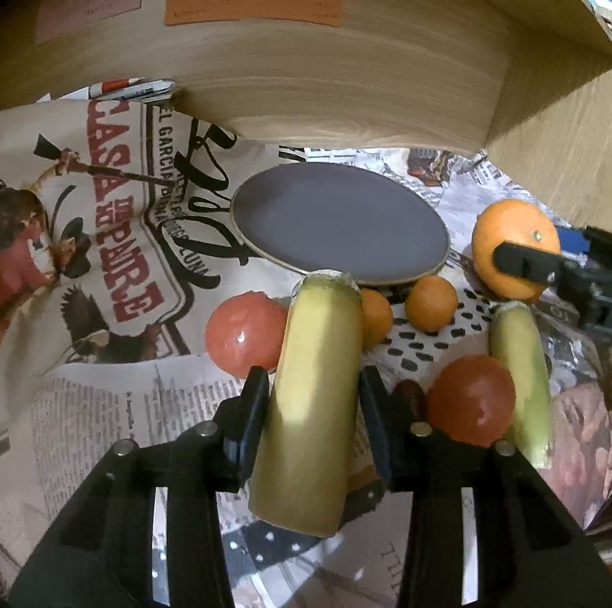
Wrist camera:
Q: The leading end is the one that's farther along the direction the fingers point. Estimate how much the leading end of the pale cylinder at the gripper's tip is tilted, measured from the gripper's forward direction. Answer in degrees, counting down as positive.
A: -38
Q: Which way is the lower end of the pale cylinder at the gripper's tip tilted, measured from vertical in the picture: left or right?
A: Left.
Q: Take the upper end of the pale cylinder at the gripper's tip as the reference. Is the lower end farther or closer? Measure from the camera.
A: Closer.
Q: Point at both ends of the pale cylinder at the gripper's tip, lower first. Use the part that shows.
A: [288, 532] and [332, 272]
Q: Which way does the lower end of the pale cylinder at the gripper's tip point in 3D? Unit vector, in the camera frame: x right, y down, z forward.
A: (-0.17, 0.80, -0.58)
